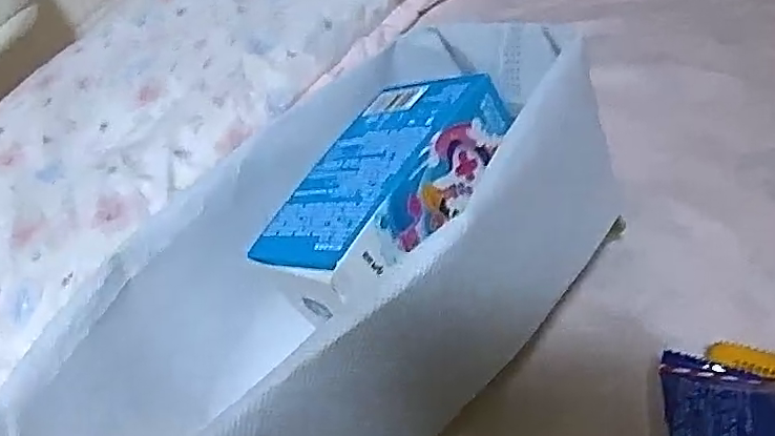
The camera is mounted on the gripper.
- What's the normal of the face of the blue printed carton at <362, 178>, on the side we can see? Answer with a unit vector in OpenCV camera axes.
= [-0.50, -0.67, -0.55]
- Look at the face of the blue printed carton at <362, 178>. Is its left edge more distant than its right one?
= Yes
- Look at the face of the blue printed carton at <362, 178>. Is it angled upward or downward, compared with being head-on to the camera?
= Up
